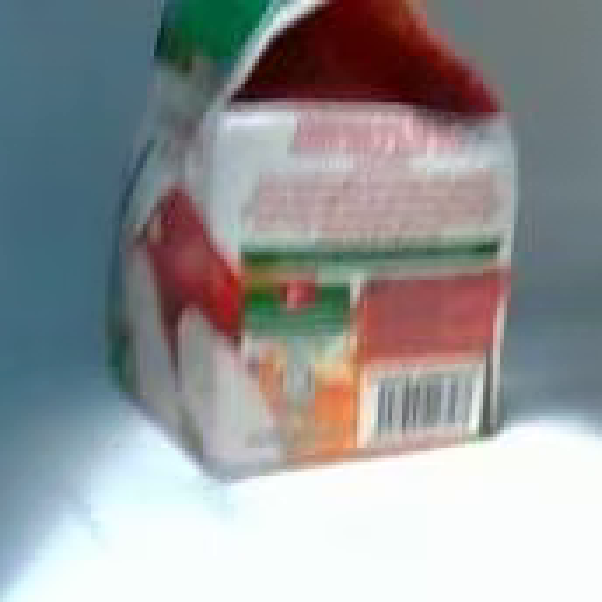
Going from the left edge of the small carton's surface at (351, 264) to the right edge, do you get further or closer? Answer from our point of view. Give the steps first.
Normal (right, down, forward): [0.41, 0.24, -0.88]
Result: Further.

